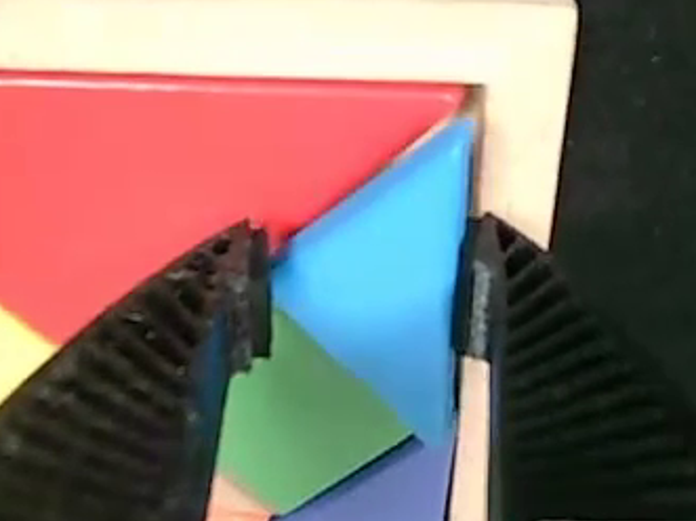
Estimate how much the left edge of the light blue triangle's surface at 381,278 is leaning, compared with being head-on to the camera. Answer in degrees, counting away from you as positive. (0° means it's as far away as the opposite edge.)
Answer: 5
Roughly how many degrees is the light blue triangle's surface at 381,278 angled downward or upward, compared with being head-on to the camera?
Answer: Downward by 30 degrees
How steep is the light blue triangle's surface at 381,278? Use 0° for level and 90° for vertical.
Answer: 9 degrees
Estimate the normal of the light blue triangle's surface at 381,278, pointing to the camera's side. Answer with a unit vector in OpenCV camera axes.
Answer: x=-0.11, y=0.49, z=-0.87
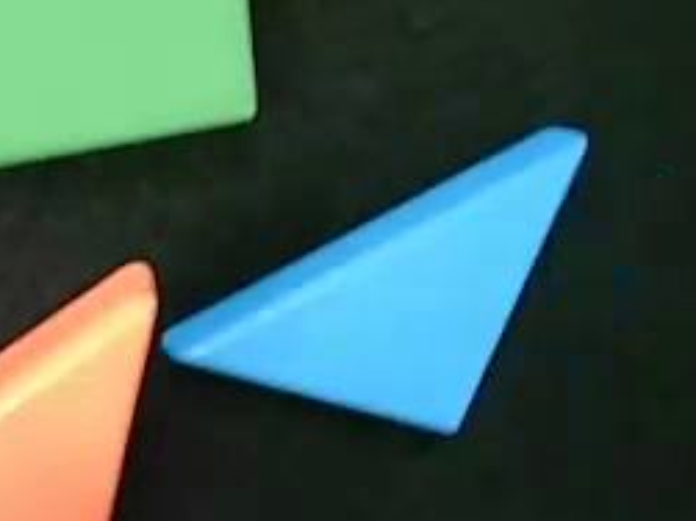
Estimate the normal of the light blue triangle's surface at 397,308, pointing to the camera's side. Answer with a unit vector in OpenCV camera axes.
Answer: x=0.32, y=0.25, z=-0.91
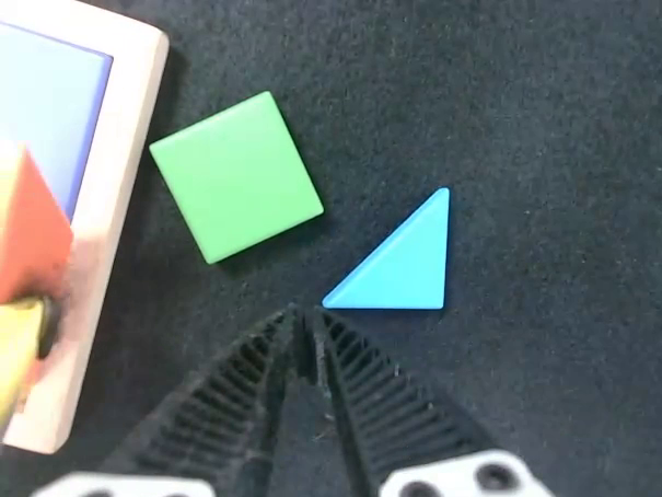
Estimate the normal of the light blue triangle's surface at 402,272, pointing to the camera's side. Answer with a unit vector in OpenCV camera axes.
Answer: x=0.04, y=0.12, z=-0.99
